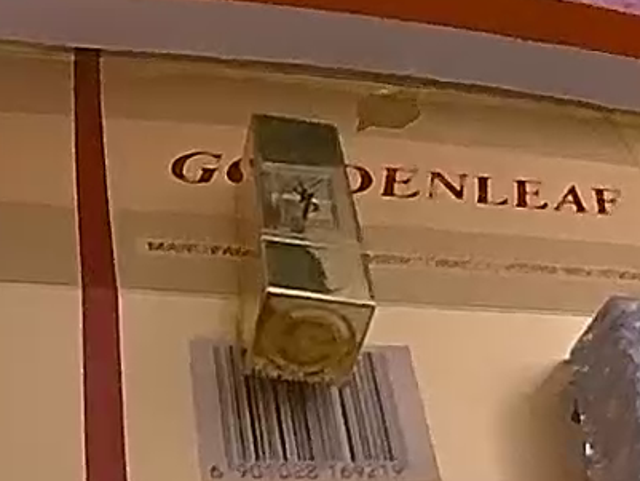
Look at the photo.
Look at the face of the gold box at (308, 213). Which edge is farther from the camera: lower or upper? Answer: The upper edge.
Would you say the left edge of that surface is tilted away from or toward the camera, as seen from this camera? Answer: Toward the camera.
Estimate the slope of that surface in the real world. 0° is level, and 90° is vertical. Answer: 7 degrees.
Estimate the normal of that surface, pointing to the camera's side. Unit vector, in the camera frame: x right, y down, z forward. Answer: x=0.22, y=-0.80, z=-0.55
